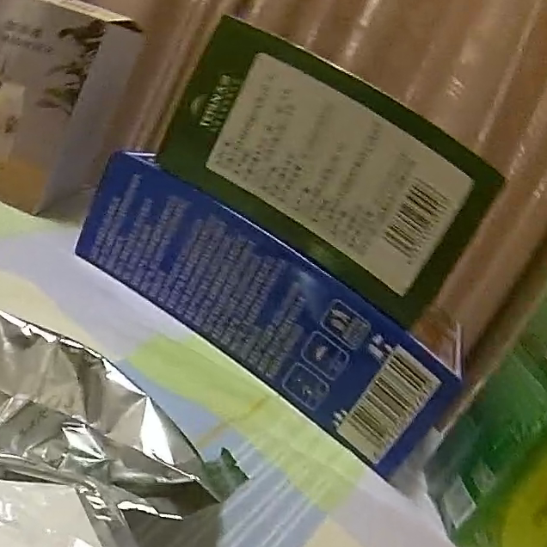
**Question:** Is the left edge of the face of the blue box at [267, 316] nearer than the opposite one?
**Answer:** no

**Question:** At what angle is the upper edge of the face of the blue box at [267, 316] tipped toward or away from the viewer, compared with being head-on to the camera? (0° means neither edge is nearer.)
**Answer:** toward the viewer by 8°

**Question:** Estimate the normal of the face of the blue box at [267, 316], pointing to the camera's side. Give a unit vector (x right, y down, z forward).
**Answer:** (-0.25, 0.07, -0.97)

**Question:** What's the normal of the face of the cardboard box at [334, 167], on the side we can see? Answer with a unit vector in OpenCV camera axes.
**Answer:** (-0.27, 0.10, -0.96)

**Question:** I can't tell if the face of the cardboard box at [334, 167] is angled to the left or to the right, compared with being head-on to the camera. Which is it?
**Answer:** to the left

